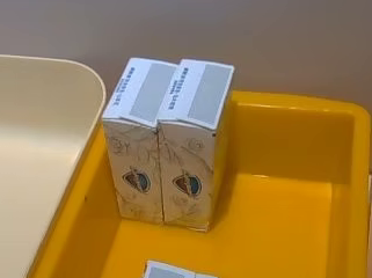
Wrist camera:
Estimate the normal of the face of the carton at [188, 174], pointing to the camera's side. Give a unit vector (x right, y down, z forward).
(-0.24, 0.65, -0.72)

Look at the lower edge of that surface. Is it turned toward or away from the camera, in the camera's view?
Away from the camera.

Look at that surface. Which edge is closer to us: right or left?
The right edge.

